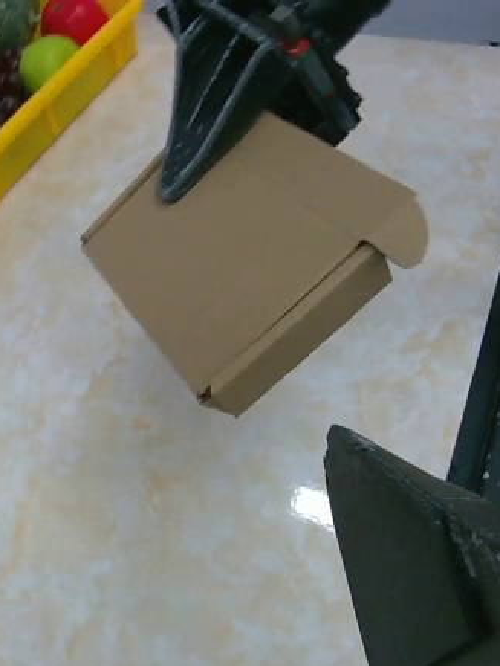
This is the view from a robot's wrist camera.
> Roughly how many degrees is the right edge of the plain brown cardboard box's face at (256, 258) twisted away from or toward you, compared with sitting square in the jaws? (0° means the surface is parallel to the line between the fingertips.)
Toward by 33°
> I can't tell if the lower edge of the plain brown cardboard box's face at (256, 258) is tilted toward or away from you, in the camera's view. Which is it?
Toward
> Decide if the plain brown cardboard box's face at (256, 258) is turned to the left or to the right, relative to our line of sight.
Left
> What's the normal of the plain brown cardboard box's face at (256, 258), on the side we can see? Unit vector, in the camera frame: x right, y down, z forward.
[-0.43, -0.43, -0.79]
